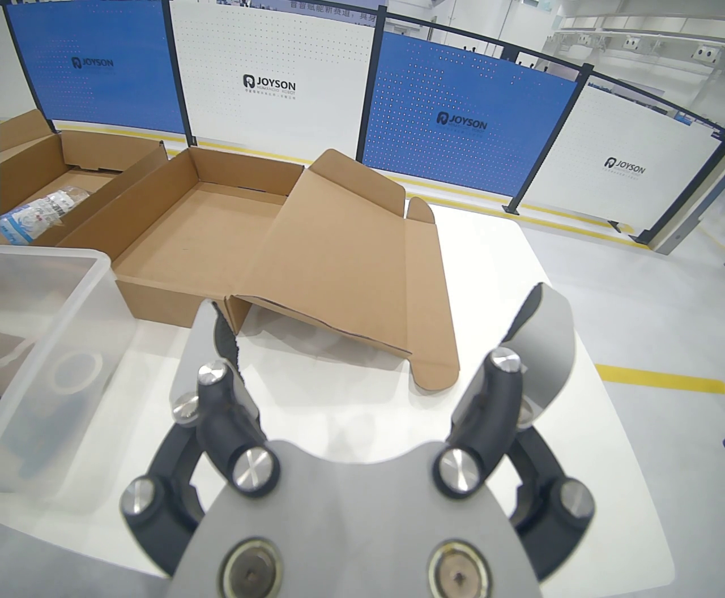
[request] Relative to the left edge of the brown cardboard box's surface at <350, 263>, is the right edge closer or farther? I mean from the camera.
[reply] farther
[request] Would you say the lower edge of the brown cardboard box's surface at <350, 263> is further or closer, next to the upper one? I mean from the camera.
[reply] closer
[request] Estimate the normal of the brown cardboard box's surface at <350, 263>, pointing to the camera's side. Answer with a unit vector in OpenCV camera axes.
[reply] (0.44, -0.58, -0.69)
